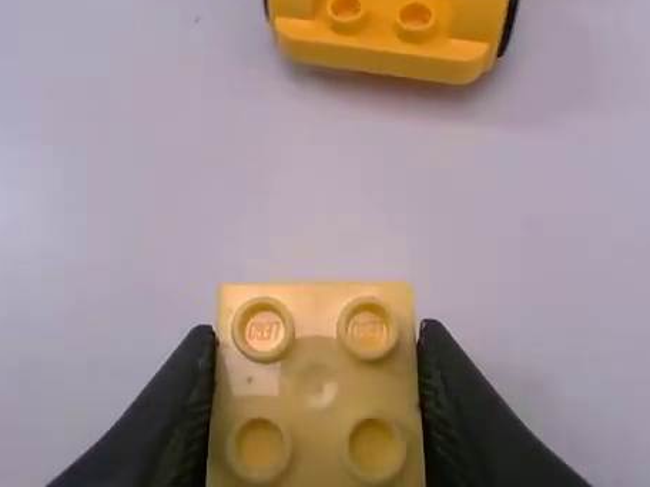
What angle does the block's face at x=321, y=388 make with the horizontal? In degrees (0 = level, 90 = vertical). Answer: 6°
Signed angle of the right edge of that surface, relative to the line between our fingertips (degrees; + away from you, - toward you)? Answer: 1
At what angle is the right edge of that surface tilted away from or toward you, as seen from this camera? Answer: 1° away
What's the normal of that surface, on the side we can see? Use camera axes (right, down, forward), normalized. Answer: (0.02, -0.28, -0.96)
